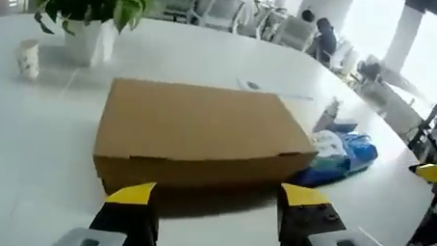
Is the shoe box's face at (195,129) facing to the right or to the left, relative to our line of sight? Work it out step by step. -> Normal (right, down, forward): (0.26, -0.73, -0.63)
Result: right
